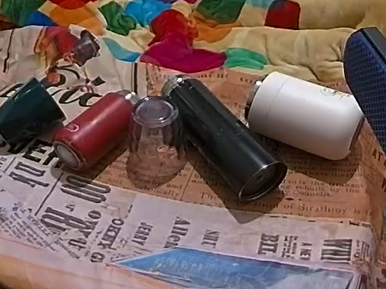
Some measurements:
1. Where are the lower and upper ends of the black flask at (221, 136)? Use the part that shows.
(271, 193) and (173, 78)
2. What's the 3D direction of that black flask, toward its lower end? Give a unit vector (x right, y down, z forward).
(0.47, 0.66, -0.58)
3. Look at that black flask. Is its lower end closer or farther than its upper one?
closer
